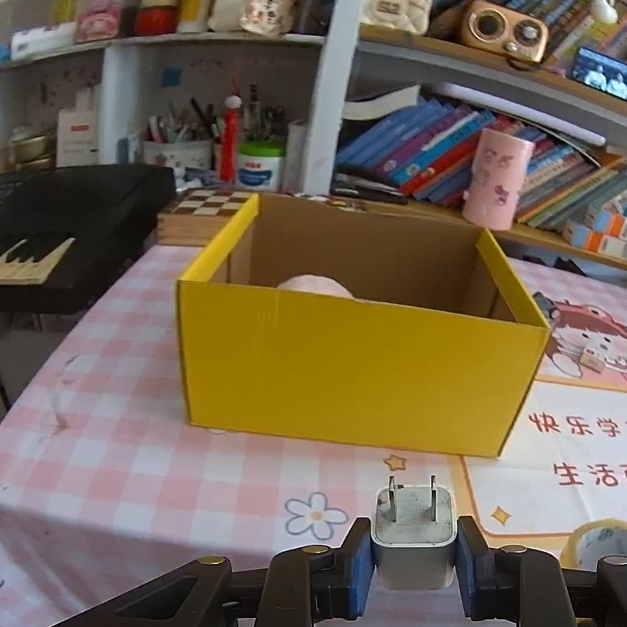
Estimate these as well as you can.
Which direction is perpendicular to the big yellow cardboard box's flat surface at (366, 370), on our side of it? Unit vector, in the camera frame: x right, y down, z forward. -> (-0.11, 0.48, -0.87)
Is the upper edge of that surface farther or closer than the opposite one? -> Closer
